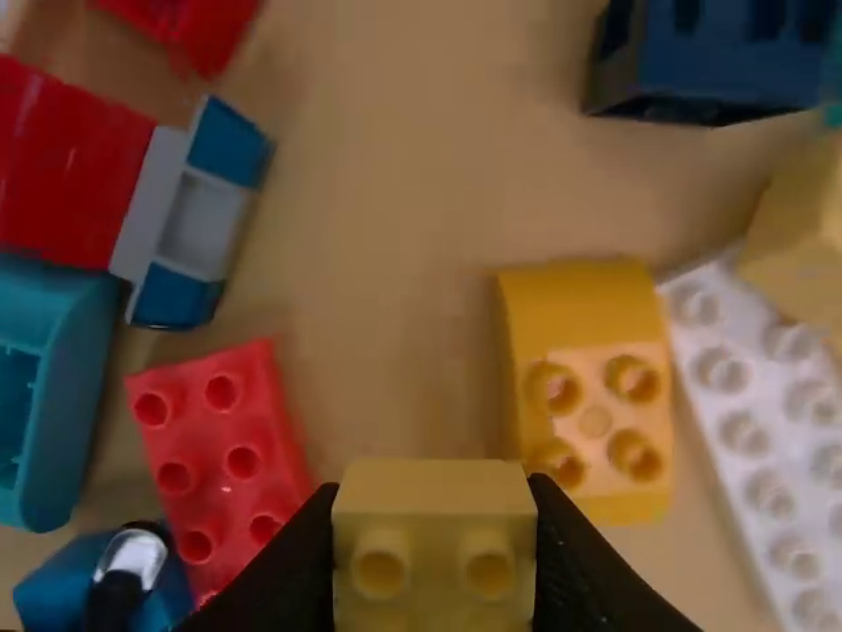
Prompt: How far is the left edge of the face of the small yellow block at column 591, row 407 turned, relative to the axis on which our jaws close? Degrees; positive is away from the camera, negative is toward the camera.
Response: -2

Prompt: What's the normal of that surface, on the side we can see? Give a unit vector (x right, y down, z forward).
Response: x=0.02, y=0.02, z=-1.00

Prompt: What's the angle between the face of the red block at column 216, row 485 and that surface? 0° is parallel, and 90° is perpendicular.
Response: 4 deg

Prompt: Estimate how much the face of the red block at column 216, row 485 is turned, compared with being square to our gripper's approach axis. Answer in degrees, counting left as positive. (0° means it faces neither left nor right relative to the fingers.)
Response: 0

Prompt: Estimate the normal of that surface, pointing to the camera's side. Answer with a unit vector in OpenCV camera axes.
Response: x=-0.02, y=0.07, z=-1.00

